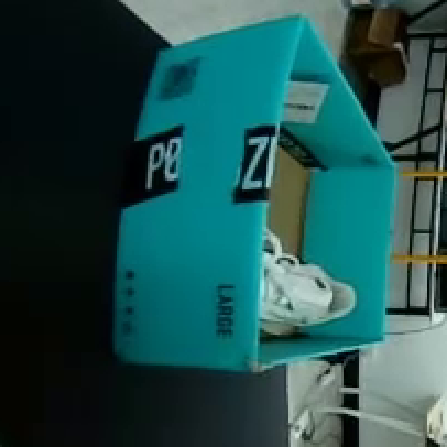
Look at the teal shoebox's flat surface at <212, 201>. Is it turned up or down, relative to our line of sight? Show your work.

Normal (right, down, forward): x=-0.56, y=-0.18, z=-0.81
Result: up

